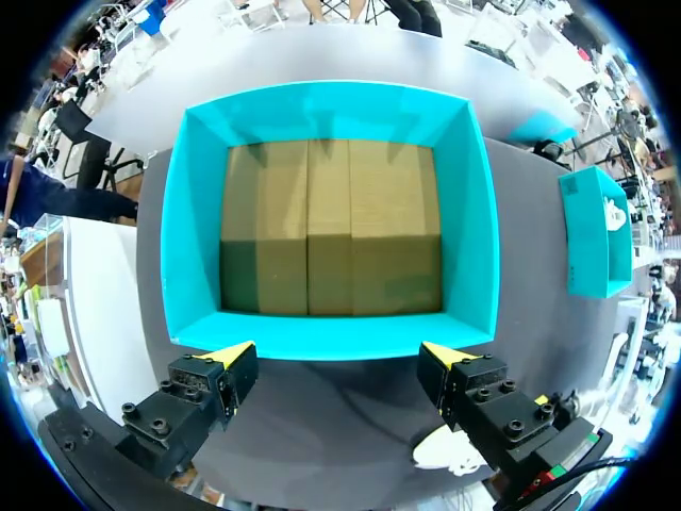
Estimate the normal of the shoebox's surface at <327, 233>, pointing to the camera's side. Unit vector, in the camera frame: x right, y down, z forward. [0.02, -0.02, -1.00]
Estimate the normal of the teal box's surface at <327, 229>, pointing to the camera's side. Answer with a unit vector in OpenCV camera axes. [0.02, -0.02, -1.00]
